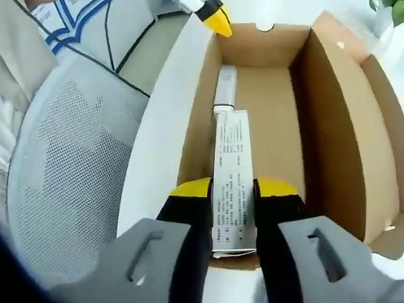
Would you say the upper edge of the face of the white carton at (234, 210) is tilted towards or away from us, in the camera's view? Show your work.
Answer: Normal (right, down, forward): [-0.22, -0.55, -0.80]
Result: away
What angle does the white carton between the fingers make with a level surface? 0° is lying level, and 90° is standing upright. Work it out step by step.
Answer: Ends: upper (234, 111); lower (232, 258)
Axis, lower to upper (right, down, forward): [0.13, -0.86, 0.49]
Up: [-0.23, -0.34, -0.91]
Result: 11°
